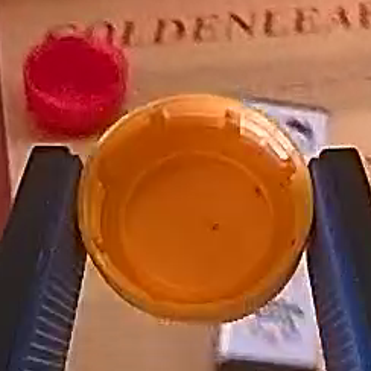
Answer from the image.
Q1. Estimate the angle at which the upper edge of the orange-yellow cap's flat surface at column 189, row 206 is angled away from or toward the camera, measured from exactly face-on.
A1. 8° away

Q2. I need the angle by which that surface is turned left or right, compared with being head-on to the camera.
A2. 2° right

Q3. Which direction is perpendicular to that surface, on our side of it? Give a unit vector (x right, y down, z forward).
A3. x=0.03, y=-0.16, z=-0.99

